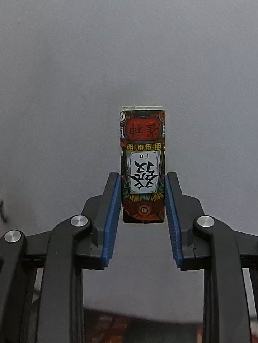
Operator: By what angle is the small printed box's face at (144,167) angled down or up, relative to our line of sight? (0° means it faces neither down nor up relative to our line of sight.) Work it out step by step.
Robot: Normal (right, down, forward): (0.00, 0.28, -0.96)
Result: Down by 15°.
